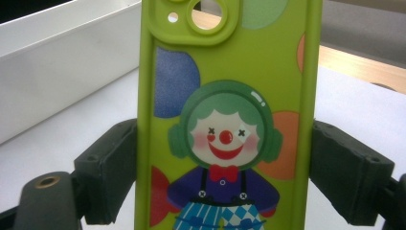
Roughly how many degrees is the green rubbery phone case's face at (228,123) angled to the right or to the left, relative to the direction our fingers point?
to the left by 2 degrees
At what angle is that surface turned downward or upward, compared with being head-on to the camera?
downward by 5 degrees
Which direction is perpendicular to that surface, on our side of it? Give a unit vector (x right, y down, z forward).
(-0.03, 0.05, -1.00)
